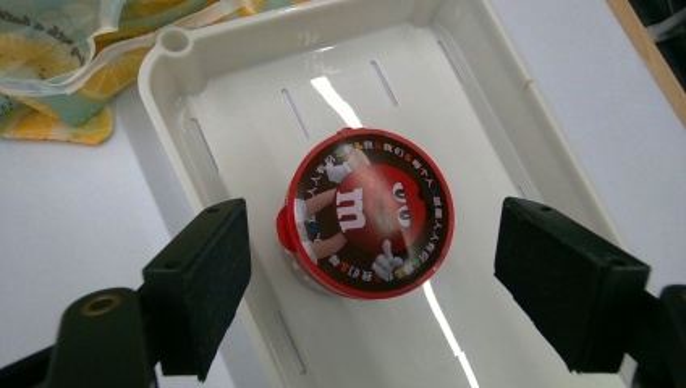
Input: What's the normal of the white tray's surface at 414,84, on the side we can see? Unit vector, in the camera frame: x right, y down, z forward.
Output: x=0.23, y=-0.21, z=-0.95
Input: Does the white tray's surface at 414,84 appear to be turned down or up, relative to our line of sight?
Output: Up.
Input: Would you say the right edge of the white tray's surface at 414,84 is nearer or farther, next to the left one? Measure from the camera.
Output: Farther.
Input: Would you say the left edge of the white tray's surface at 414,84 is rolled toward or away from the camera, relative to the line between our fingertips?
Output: Toward.
